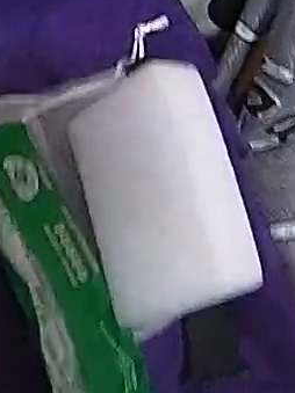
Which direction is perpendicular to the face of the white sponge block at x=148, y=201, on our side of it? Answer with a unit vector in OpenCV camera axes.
(-0.54, 0.04, -0.84)

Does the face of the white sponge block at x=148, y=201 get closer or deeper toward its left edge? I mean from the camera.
Deeper.

